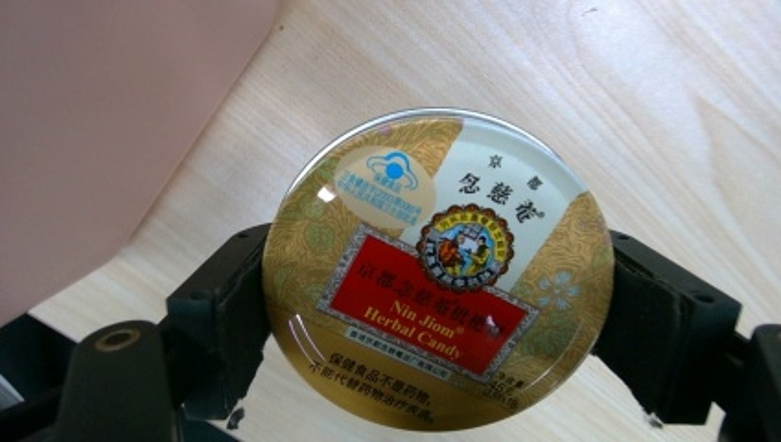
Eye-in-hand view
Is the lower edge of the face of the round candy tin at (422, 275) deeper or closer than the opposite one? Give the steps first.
Normal (right, down, forward): x=-0.03, y=0.27, z=-0.96
Result: Deeper
